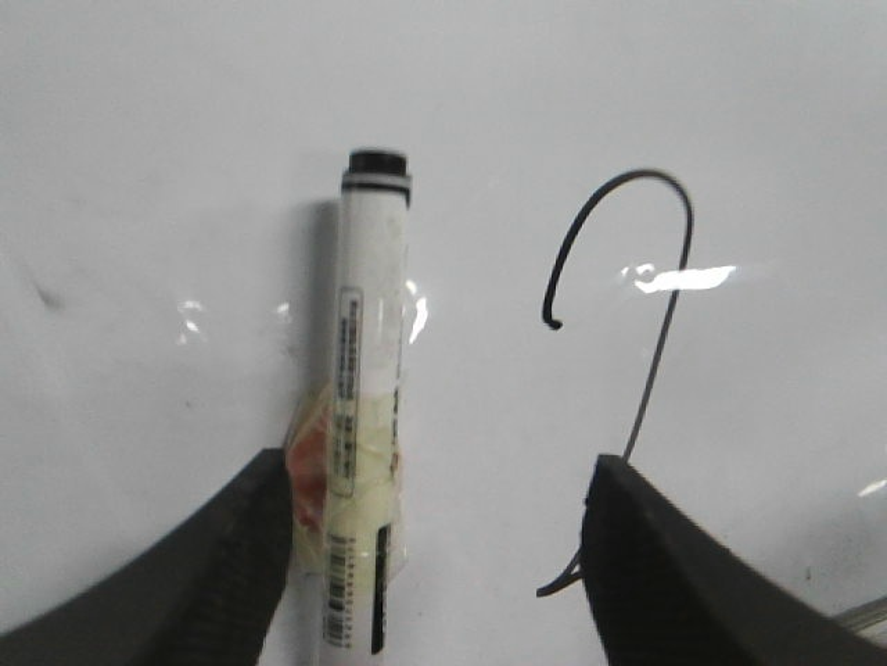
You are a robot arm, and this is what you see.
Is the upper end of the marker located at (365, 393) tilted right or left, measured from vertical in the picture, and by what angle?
3° right

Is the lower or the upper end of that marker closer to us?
the upper end

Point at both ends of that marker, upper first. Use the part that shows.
(377, 150) and (350, 665)

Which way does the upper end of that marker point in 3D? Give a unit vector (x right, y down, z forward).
x=0.07, y=-0.98, z=-0.16

